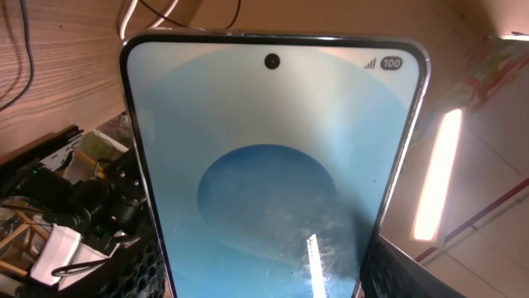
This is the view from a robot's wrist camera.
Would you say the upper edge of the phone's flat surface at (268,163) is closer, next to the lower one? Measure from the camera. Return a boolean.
true
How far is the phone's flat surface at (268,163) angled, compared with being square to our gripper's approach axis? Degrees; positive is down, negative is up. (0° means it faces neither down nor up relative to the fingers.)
0
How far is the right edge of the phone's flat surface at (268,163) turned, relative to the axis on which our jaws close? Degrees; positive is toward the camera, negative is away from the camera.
1
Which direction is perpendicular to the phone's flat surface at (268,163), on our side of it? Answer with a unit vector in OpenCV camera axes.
x=-0.02, y=0.44, z=-0.90
